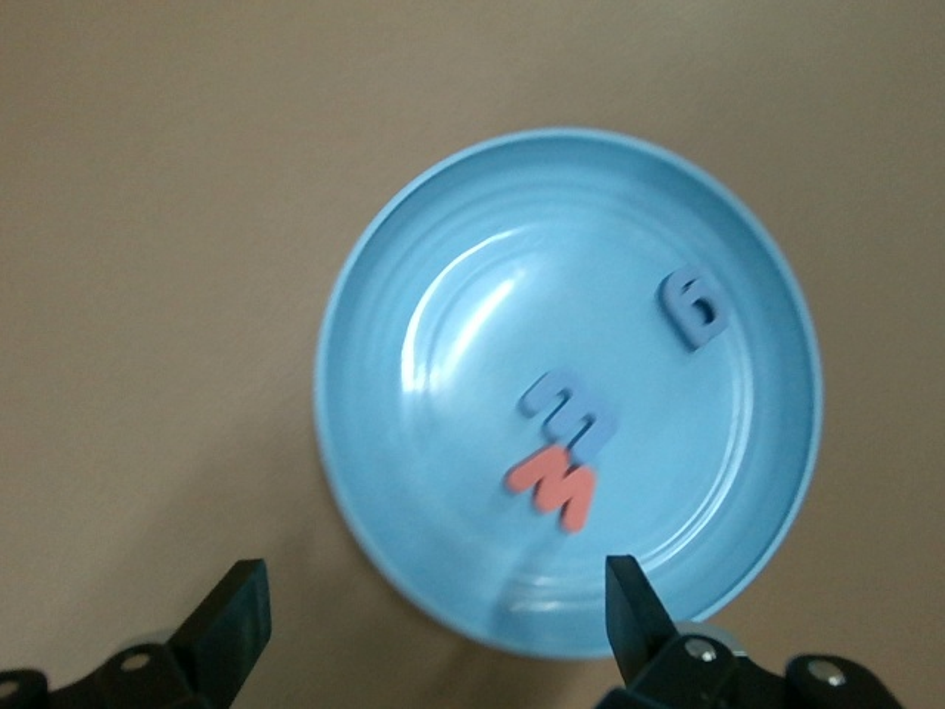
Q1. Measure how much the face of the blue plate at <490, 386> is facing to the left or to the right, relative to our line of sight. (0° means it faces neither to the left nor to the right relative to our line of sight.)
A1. 11 degrees right.

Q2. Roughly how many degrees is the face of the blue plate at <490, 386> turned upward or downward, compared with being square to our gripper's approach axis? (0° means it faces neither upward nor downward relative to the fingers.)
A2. 13 degrees up.

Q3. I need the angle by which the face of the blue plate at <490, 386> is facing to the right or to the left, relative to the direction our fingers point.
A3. 9 degrees right.

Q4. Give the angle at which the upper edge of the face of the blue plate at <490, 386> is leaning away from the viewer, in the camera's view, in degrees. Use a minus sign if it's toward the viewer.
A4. 4

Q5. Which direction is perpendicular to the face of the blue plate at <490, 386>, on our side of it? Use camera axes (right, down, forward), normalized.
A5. (0.15, -0.12, -0.98)

